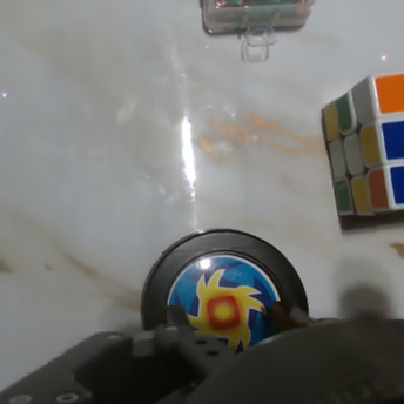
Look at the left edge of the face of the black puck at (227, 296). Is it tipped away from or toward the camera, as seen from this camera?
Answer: toward the camera
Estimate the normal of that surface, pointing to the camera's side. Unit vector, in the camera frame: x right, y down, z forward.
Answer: [0.10, -0.09, -0.99]
